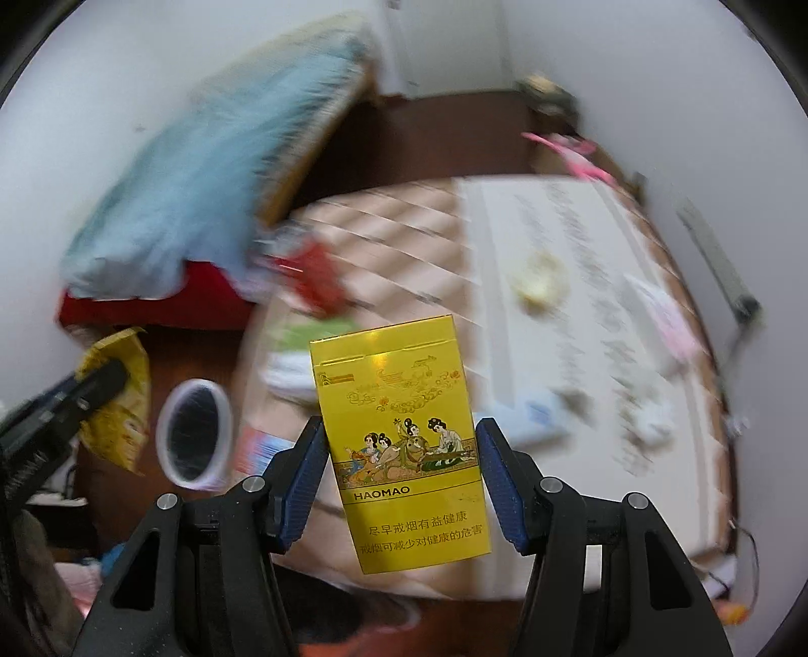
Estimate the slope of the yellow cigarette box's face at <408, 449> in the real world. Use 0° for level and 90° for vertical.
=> 25°
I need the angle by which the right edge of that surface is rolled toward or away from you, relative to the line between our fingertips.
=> 1° toward
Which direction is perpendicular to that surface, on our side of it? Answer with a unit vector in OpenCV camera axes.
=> x=0.00, y=-0.17, z=-0.98
